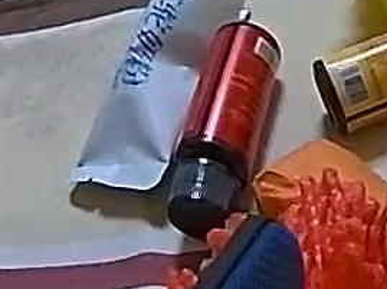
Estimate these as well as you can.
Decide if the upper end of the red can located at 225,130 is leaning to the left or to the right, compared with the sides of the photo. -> Right
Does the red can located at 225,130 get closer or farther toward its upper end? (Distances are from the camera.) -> Farther
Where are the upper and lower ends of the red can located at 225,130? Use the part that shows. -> 255,23 and 198,239
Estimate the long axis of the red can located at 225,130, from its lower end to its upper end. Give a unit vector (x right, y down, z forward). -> (0.25, -0.79, 0.56)
